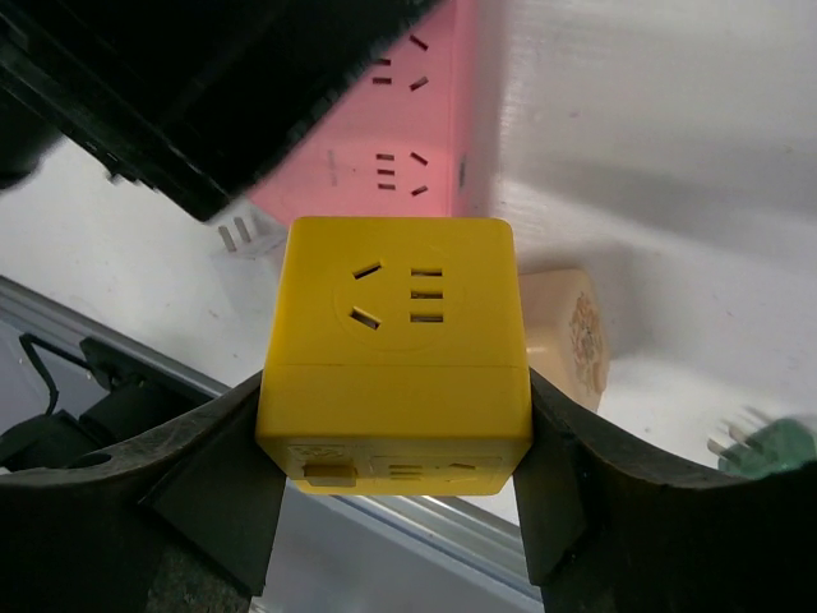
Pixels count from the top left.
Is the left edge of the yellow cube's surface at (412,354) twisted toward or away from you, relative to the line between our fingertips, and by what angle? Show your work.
Normal (right, down, forward): (-0.01, -0.51, -0.86)
Line between the fingertips: (1.00, 0.00, -0.03)
Result: 1° toward me
